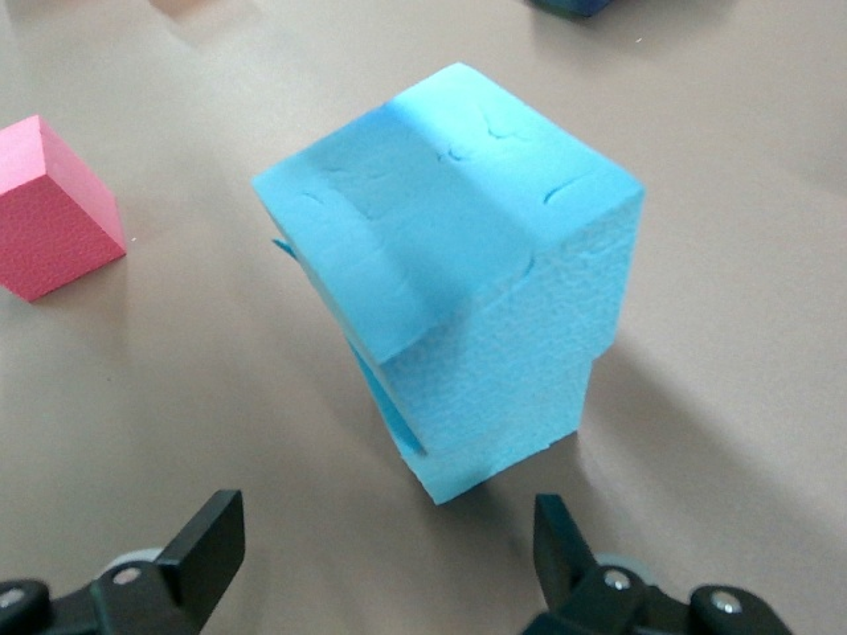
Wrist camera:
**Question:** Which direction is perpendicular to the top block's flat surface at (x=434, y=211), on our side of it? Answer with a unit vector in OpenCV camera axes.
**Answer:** [-0.18, -0.50, -0.85]

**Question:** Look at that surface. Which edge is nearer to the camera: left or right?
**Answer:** Right

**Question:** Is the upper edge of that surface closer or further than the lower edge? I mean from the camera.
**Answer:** Further

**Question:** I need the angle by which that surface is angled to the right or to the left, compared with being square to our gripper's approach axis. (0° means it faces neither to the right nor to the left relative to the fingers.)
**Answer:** Left by 12°

